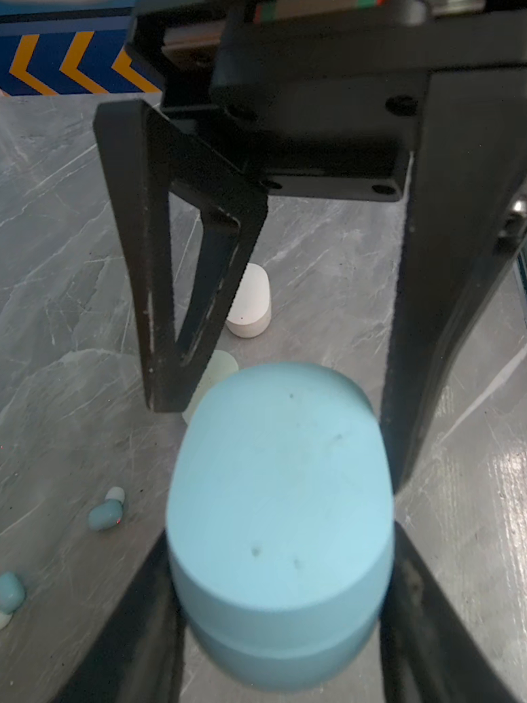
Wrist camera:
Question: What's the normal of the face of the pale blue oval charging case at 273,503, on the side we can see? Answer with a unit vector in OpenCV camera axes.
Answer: (-0.08, -0.72, -0.69)

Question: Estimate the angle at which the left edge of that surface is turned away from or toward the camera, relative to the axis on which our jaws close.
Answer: 3 degrees away from the camera

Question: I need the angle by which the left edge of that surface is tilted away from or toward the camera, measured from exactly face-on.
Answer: 4 degrees away from the camera

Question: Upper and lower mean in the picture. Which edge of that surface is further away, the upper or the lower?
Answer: The upper edge

